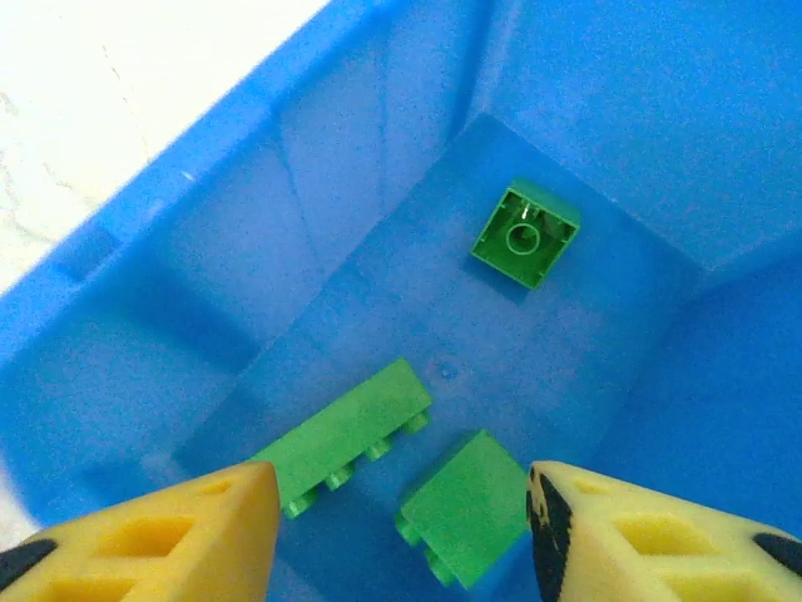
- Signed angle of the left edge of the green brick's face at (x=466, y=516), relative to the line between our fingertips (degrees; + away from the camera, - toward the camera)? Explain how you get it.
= Normal (right, down, forward): x=0.02, y=-0.34, z=-0.94
Line between the fingertips: x=1.00, y=-0.01, z=0.00
Result: -1
